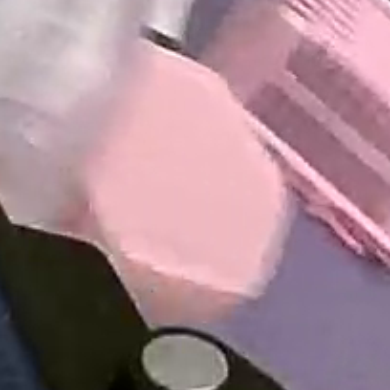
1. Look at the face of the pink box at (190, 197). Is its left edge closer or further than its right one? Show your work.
Normal (right, down, forward): (0.64, -0.48, -0.60)
Result: closer
